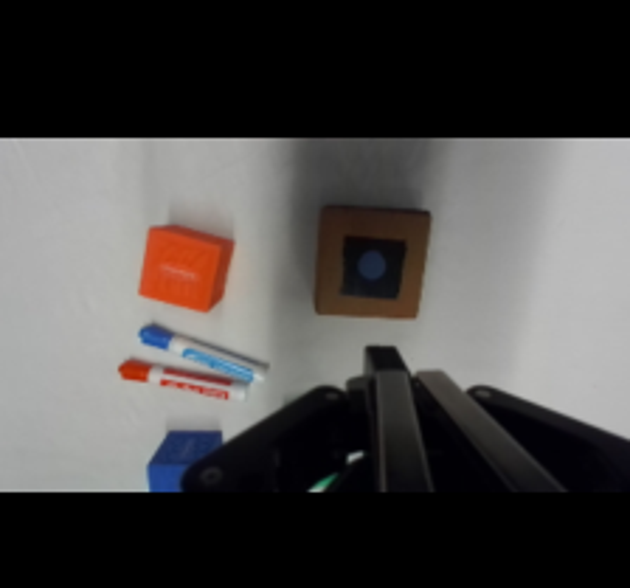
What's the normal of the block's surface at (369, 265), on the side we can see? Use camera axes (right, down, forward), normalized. [0.01, 0.19, -0.98]
